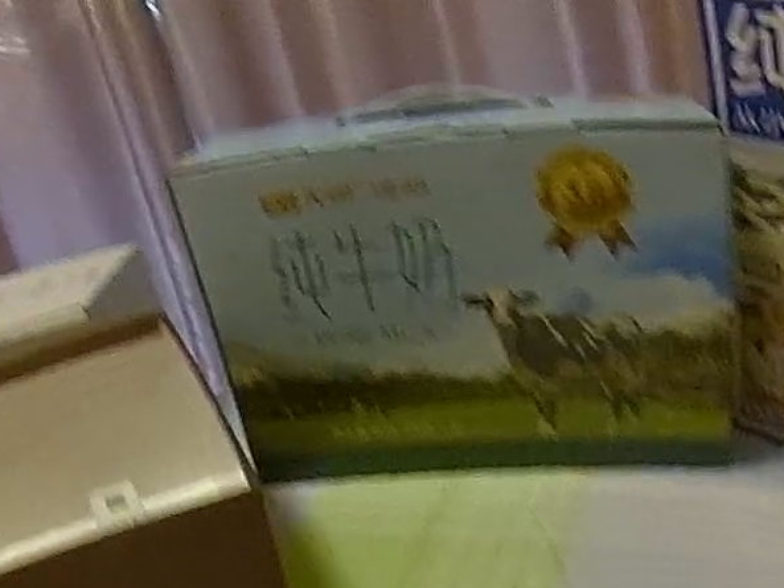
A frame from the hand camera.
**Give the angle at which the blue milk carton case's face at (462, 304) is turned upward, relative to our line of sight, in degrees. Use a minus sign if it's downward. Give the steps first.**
Normal (right, down, forward): x=-0.09, y=0.34, z=-0.94
Result: -20

